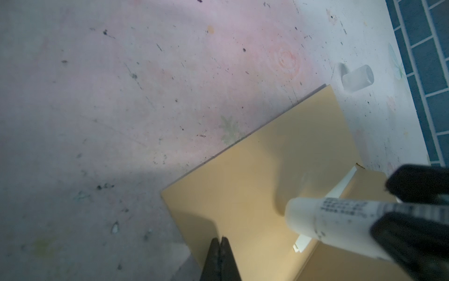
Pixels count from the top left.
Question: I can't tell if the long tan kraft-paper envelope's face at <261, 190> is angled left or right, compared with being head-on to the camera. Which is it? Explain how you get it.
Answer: Normal (right, down, forward): [0.48, -0.23, -0.85]
Result: Right.

